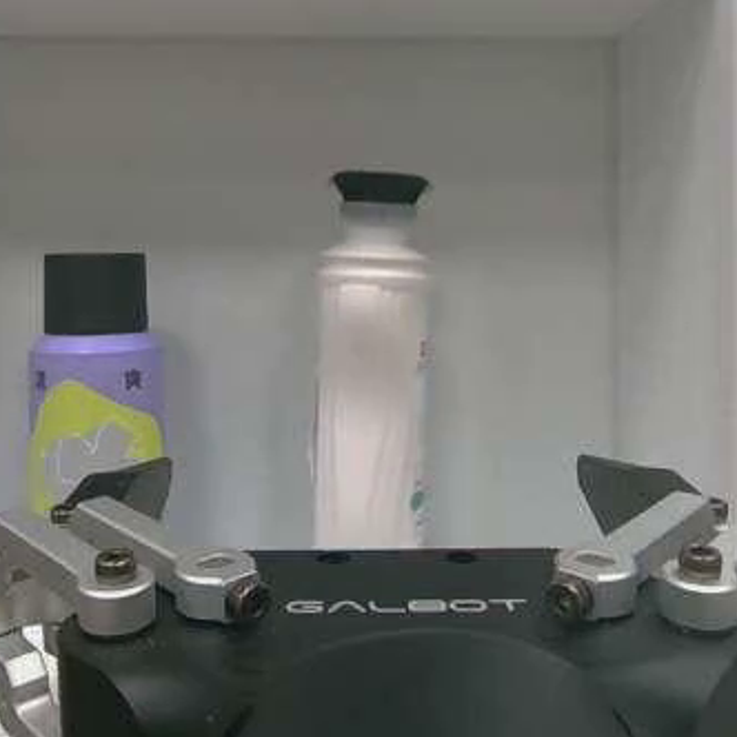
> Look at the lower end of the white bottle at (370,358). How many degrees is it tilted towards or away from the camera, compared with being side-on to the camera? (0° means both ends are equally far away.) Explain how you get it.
Ends: lower (366,549); upper (373,172)
Axis, upper to lower (right, down, forward): (-0.02, 1.00, 0.06)
Result: 3 degrees away from the camera.
